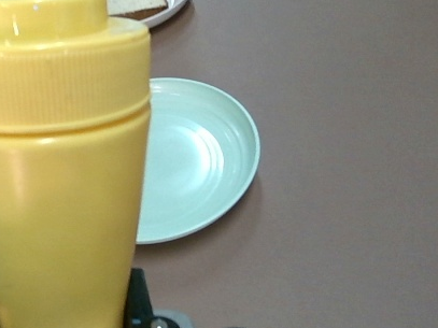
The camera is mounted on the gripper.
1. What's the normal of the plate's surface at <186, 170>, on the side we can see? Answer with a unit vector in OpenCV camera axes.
(-0.08, -0.64, -0.76)
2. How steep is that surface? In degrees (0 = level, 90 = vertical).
2 deg
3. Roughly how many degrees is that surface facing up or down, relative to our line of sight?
40 deg up
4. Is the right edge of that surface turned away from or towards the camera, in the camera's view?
towards the camera
